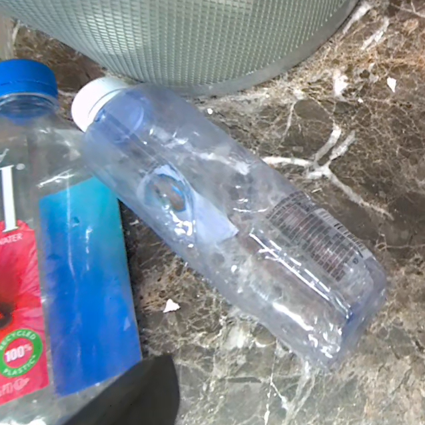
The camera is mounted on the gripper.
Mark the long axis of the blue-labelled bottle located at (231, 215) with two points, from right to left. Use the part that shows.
(363, 332) and (84, 86)
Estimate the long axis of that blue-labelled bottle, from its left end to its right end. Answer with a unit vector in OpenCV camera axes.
(0.66, 0.59, -0.46)
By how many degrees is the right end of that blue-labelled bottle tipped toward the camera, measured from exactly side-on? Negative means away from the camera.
29
